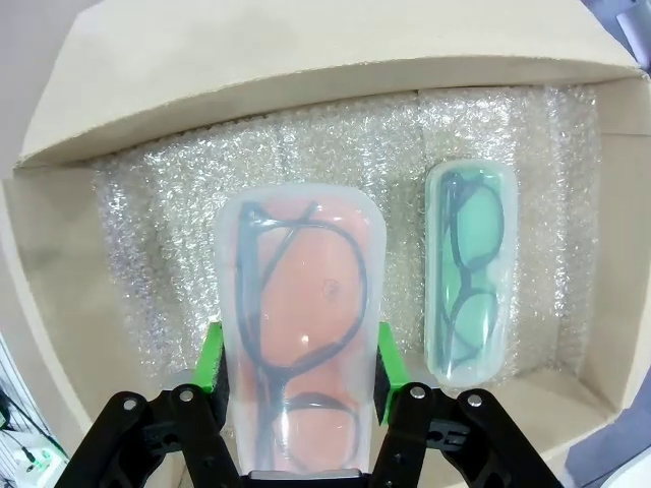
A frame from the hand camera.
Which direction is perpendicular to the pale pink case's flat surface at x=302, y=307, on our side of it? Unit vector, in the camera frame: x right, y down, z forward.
[0.08, 0.07, -0.99]
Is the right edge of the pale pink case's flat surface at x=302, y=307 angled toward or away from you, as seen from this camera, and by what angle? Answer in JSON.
{"direction": "away", "degrees": 1}
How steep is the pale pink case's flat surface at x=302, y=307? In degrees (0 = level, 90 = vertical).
10 degrees.
